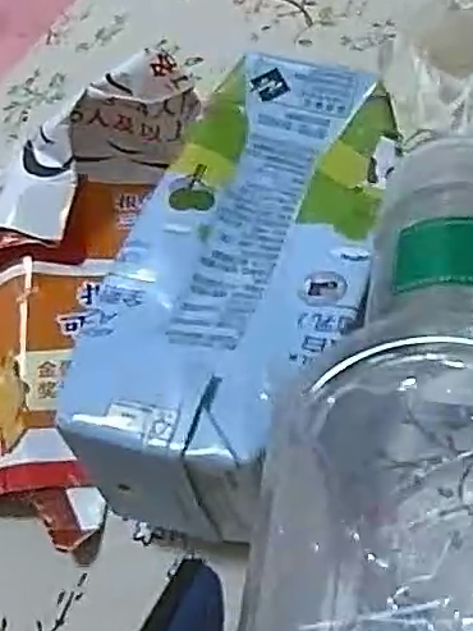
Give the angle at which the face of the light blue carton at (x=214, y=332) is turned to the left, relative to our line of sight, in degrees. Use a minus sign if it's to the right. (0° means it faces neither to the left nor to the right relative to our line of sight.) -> 7
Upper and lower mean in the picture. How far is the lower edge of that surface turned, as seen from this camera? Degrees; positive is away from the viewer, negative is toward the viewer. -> -45
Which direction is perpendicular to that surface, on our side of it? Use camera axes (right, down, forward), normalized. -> [-0.07, -0.72, -0.69]
